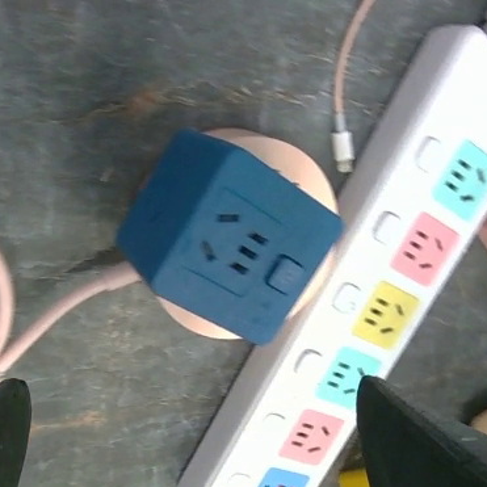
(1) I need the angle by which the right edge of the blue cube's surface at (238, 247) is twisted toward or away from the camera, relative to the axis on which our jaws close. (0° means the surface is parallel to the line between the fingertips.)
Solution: 20 degrees away from the camera
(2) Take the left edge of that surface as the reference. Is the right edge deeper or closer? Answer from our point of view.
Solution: deeper
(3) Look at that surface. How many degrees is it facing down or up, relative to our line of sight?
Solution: 17 degrees down
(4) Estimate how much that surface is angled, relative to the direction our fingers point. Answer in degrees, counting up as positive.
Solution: 27
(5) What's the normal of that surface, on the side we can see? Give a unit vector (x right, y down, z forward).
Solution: x=0.42, y=0.26, z=-0.87
